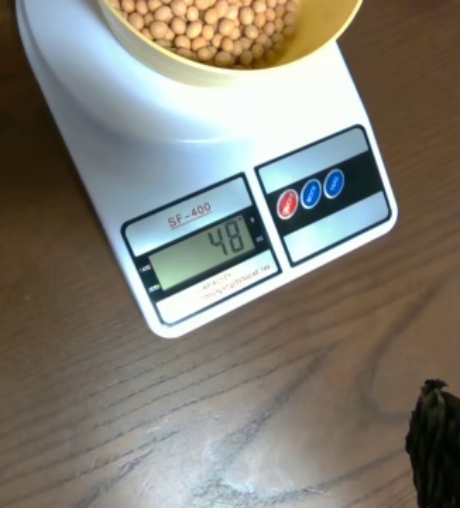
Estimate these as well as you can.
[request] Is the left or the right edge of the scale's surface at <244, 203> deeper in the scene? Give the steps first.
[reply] Normal (right, down, forward): [0.33, 0.06, -0.94]
Result: right
